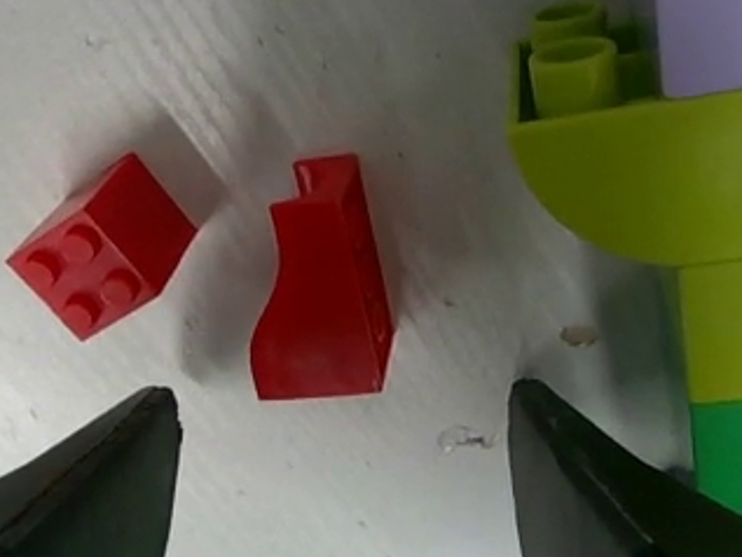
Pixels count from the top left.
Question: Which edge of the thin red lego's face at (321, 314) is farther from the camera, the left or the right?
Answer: Left

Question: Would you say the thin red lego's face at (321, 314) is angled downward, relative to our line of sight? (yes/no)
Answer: Yes

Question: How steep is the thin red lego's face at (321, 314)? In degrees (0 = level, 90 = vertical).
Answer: 4 deg

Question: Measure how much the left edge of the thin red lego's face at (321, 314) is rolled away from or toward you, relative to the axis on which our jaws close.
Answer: 7 deg away

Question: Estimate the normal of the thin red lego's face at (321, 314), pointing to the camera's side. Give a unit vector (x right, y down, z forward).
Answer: (-0.13, 0.45, -0.88)

